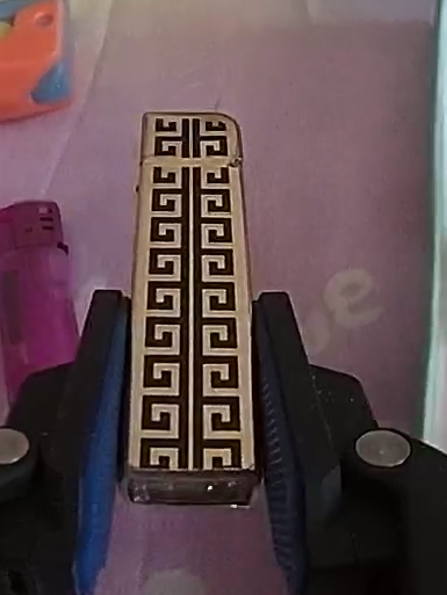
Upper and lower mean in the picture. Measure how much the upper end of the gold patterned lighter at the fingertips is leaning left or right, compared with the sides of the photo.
0 deg.
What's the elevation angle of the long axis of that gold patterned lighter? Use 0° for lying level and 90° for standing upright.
16 deg.
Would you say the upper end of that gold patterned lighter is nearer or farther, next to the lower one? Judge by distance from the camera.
Farther.
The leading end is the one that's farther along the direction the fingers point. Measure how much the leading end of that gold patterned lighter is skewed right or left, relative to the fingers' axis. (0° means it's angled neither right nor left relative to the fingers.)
0 deg.
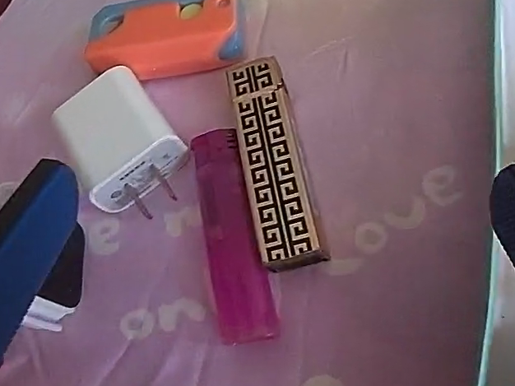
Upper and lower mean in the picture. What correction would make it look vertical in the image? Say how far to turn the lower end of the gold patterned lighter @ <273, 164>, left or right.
Turn it left by 12 deg.
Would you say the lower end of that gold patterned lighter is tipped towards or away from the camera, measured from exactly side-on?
Towards the camera.
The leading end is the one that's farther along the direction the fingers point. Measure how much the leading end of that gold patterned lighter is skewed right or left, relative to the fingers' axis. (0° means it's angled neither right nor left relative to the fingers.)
Left by 13 deg.
